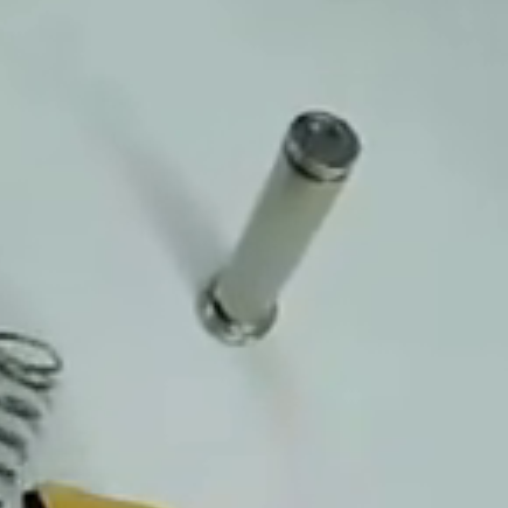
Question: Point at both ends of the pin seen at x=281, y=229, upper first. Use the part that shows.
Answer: x=336, y=116 and x=219, y=340

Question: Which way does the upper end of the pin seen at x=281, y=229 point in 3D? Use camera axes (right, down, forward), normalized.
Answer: x=0.26, y=-0.50, z=-0.83

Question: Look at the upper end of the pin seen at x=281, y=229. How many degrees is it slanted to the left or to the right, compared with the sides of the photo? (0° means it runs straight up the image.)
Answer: 28° right.

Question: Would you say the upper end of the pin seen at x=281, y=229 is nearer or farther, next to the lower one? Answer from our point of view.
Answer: Nearer.

